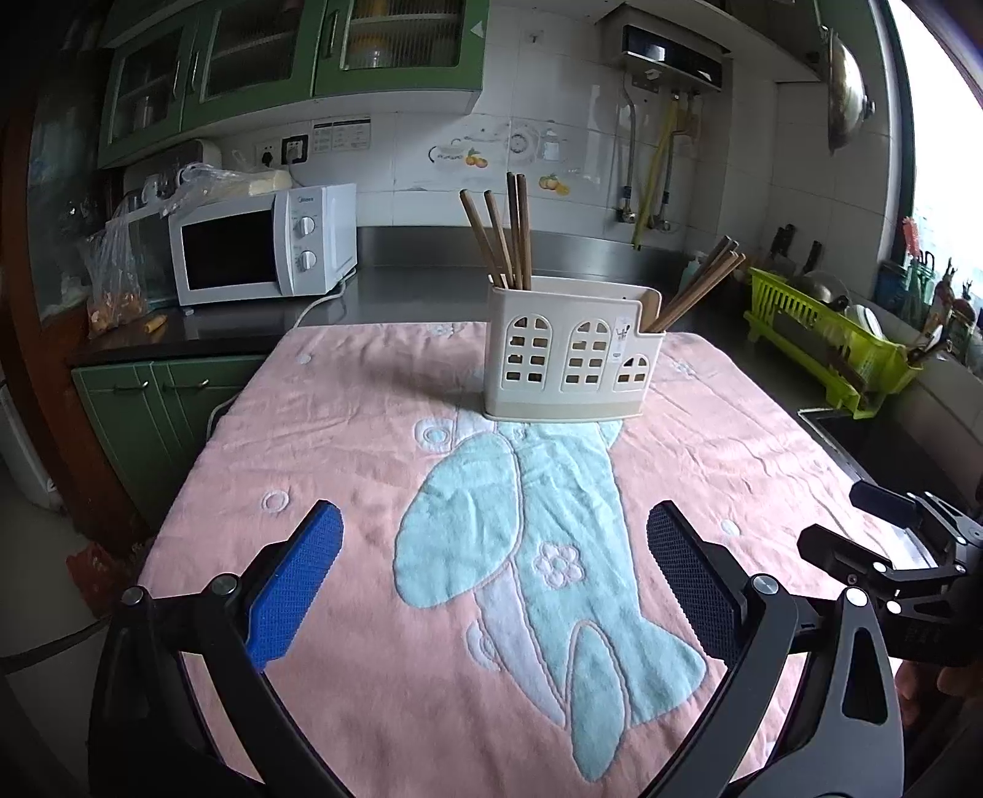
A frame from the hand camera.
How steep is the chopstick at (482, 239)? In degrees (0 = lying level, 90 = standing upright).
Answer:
64 degrees.
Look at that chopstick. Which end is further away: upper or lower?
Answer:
Lower.
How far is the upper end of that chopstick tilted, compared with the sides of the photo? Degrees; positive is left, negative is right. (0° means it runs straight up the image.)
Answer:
21
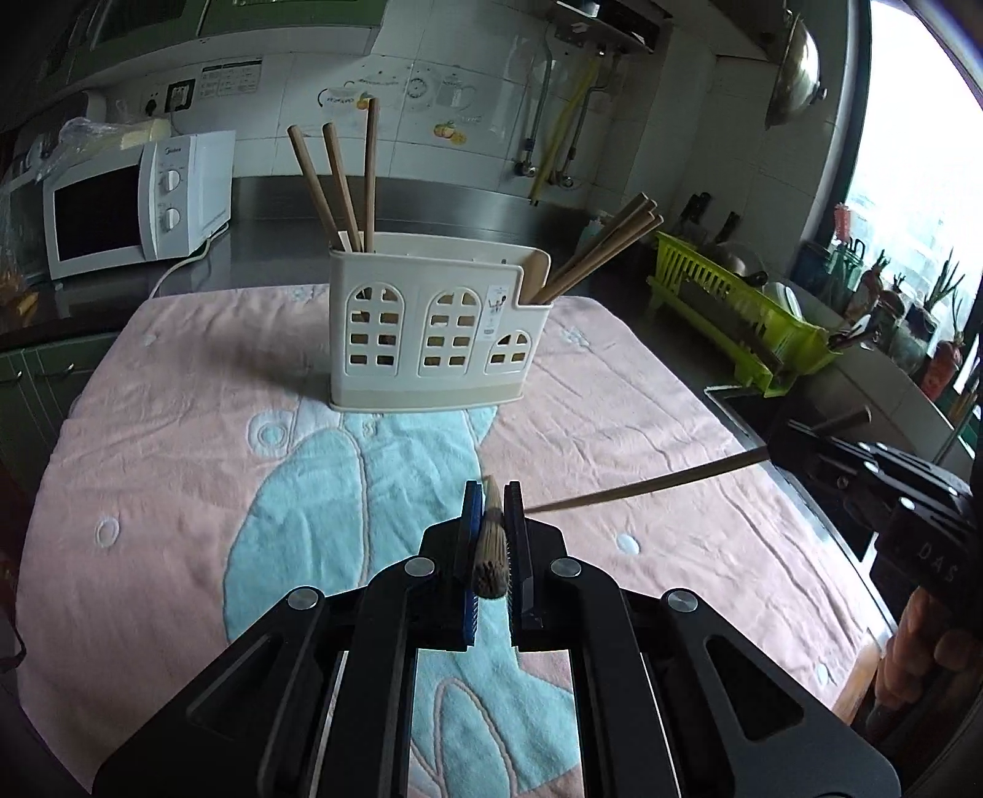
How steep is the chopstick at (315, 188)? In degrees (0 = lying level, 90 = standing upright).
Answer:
64 degrees.
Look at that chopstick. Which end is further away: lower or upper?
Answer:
Lower.
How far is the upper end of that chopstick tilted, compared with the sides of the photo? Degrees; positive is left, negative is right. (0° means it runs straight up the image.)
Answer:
21
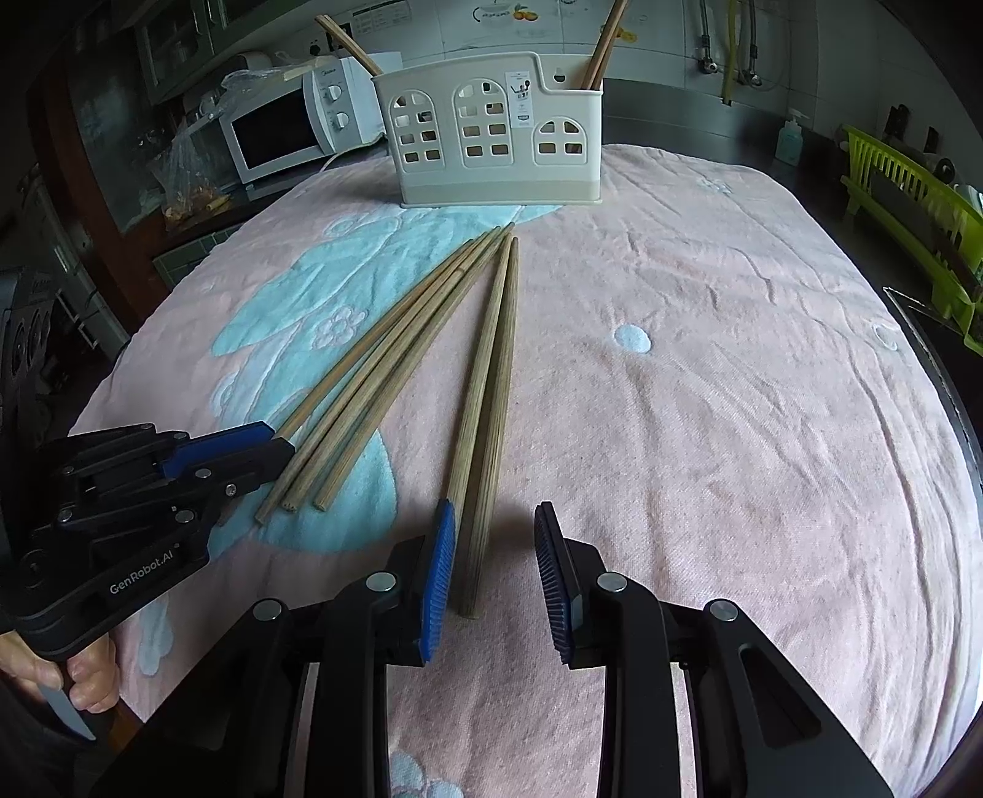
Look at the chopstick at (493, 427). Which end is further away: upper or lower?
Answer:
Upper.
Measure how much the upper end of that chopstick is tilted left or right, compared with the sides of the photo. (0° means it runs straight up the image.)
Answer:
Right by 8 degrees.
